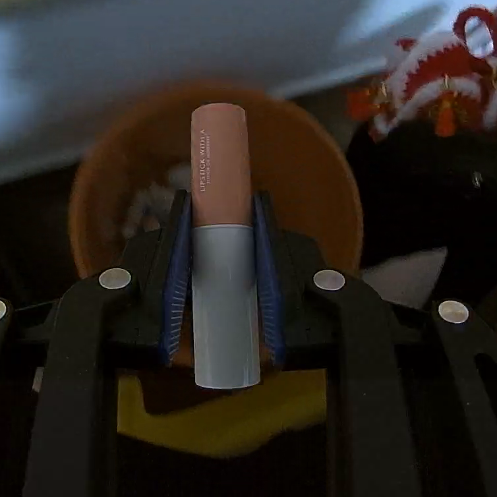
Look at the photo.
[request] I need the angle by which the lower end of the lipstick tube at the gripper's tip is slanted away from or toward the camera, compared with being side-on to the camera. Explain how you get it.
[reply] Ends: lower 229,388; upper 217,103
Axis, upper to lower (right, down, forward): x=0.05, y=1.00, z=0.00
Result: Toward the camera by 1 deg.
